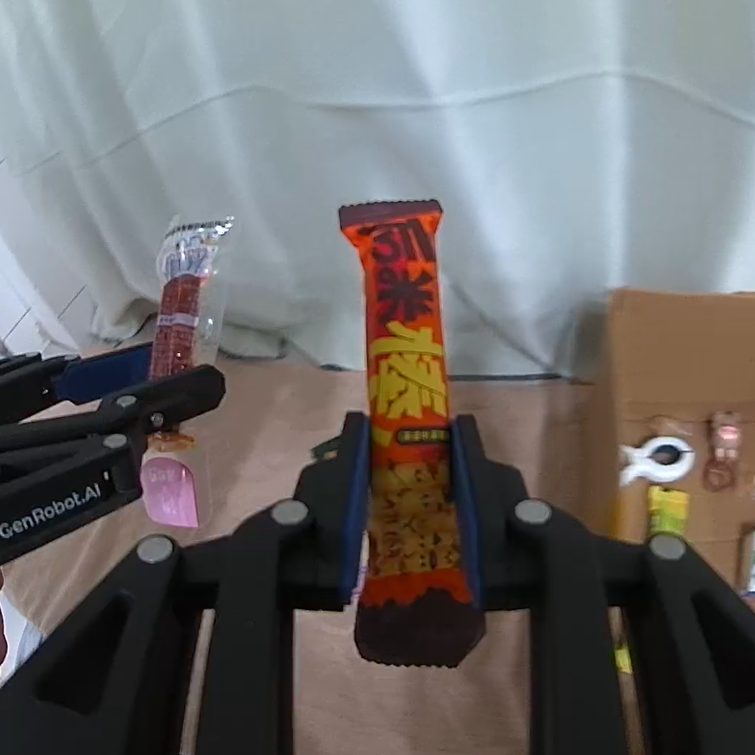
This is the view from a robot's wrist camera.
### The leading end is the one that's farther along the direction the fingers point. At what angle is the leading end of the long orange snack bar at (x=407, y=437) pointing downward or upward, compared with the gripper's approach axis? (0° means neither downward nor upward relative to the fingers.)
46° up

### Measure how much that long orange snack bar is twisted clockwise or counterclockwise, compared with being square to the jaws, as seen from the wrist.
5° CCW

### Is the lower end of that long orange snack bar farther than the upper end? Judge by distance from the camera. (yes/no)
no

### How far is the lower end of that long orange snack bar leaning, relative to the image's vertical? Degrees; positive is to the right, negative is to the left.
4

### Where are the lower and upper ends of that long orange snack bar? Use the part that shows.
(x=422, y=668) and (x=393, y=202)

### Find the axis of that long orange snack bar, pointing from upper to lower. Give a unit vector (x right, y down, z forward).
(0.03, 0.93, -0.35)

